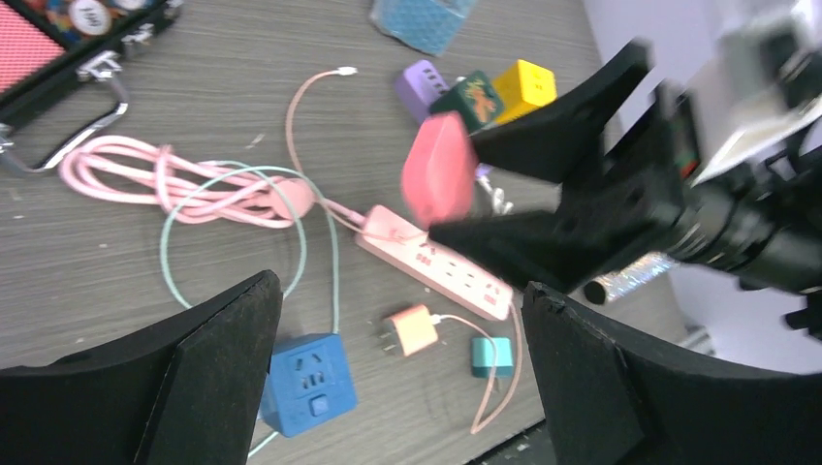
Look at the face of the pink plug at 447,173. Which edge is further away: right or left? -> right
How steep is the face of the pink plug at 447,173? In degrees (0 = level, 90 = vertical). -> 27 deg
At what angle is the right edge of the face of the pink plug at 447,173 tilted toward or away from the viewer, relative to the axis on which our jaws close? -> away by 56 deg
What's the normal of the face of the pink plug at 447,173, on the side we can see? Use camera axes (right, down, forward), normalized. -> x=0.83, y=-0.02, z=-0.55
